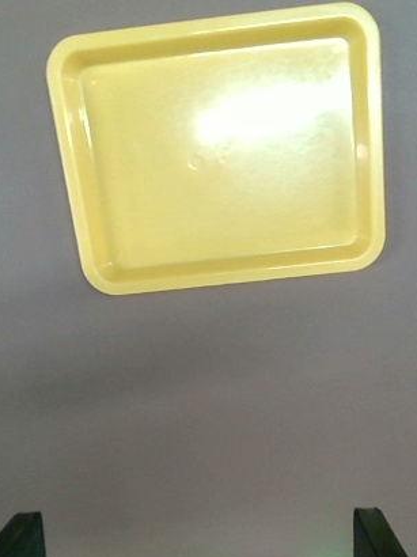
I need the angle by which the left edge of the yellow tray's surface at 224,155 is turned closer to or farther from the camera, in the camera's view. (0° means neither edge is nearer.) Farther by 2 degrees
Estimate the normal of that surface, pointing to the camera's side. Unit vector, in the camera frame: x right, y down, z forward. (-0.06, 0.20, -0.98)
